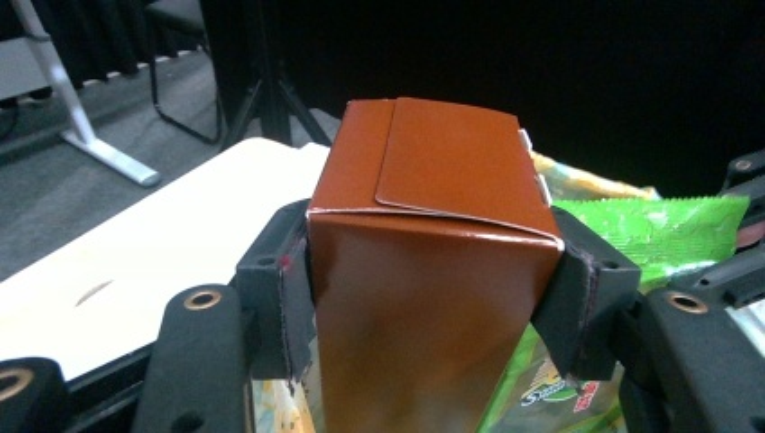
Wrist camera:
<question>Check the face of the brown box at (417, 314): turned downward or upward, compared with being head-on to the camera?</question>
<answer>down</answer>
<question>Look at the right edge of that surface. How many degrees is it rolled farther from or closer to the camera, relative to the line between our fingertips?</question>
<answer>3° closer</answer>
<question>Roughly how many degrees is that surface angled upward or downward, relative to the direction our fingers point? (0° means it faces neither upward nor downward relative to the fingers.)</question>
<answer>16° down</answer>
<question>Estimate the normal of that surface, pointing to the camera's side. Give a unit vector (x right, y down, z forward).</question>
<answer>[-0.06, 0.55, -0.83]</answer>
